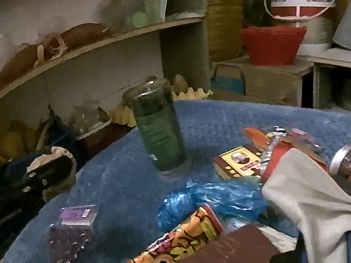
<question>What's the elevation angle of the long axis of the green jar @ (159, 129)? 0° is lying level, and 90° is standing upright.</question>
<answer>86 degrees</answer>
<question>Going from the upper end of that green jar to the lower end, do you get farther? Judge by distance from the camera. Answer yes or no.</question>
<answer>yes</answer>
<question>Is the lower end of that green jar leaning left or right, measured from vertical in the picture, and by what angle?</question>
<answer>right by 19 degrees</answer>
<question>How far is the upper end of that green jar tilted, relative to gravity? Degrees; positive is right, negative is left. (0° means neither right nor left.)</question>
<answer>-3</answer>
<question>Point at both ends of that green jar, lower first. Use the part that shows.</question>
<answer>(178, 177) and (145, 80)</answer>
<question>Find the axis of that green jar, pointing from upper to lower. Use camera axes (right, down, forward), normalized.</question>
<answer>(0.31, 0.87, 0.38)</answer>
